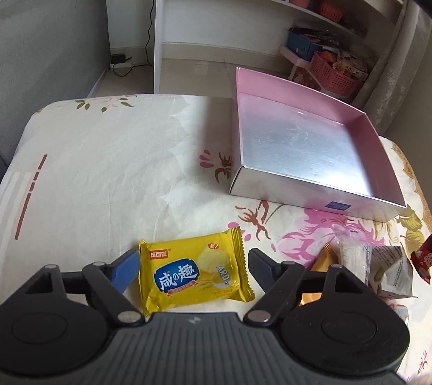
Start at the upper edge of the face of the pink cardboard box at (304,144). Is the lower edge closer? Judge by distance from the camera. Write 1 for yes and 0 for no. 1
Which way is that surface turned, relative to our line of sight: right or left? Right.
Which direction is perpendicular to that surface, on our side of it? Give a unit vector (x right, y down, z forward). [0.19, -0.50, -0.85]
